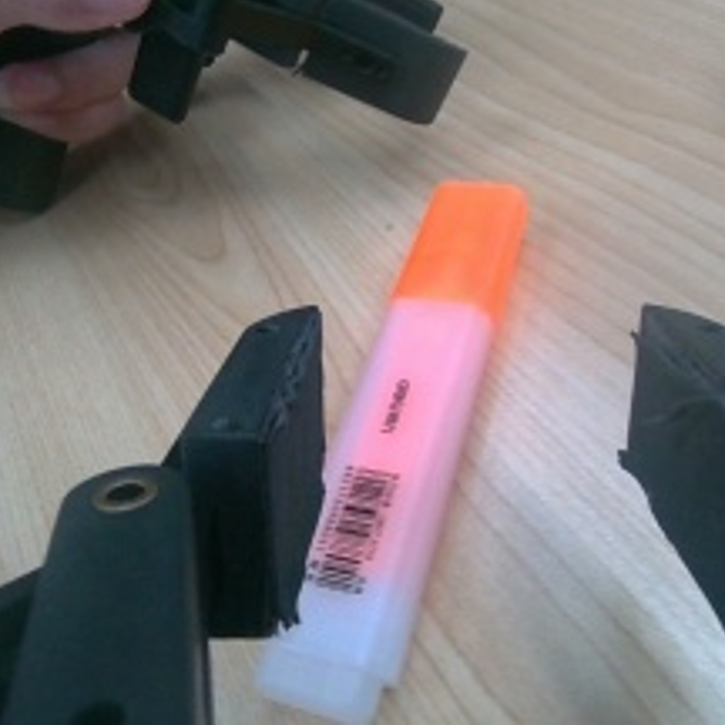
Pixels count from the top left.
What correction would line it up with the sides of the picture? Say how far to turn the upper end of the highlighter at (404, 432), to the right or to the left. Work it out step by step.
Ends: upper (480, 176); lower (320, 715)
Result: turn it 16 degrees to the left
